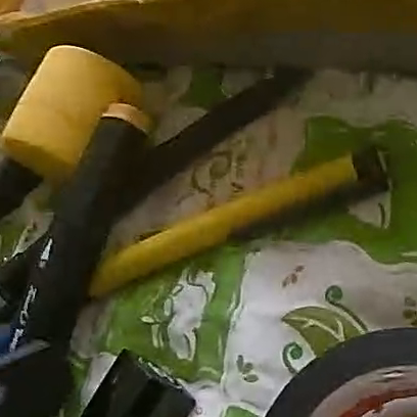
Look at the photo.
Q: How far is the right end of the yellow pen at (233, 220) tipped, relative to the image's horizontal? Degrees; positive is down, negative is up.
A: -22
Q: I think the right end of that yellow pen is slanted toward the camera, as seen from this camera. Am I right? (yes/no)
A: yes
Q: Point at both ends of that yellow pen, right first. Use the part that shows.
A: (384, 164) and (86, 283)
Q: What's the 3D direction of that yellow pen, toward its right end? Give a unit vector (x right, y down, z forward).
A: x=0.86, y=-0.34, z=-0.38
